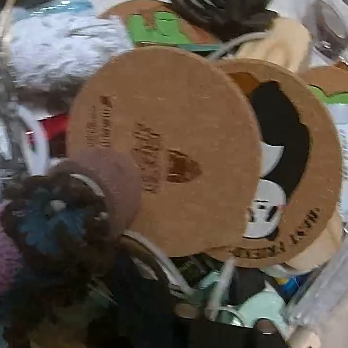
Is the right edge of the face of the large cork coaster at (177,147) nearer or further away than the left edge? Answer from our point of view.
Nearer
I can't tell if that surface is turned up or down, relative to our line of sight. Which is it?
Down
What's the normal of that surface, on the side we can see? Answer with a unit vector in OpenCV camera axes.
(-0.25, 0.23, -0.94)
